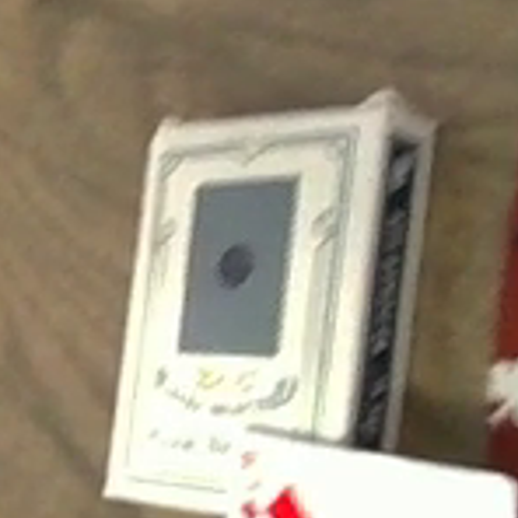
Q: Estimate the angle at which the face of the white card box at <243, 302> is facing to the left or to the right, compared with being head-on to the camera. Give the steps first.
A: Normal (right, down, forward): [-0.61, -0.18, -0.77]
Result: 38° left
